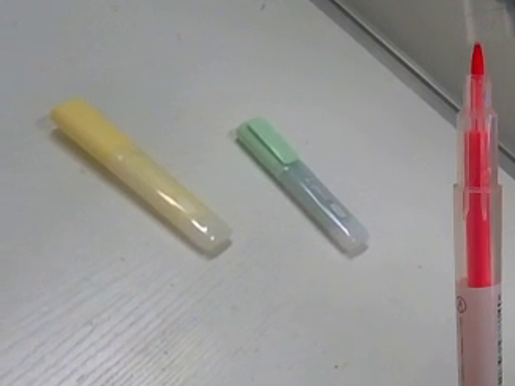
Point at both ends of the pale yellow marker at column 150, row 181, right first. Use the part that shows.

column 225, row 247 and column 61, row 103

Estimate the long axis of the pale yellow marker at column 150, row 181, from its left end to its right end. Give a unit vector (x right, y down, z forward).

x=0.71, y=0.66, z=-0.26

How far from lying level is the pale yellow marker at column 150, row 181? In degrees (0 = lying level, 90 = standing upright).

4°

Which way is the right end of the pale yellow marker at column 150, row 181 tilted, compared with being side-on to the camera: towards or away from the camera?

towards

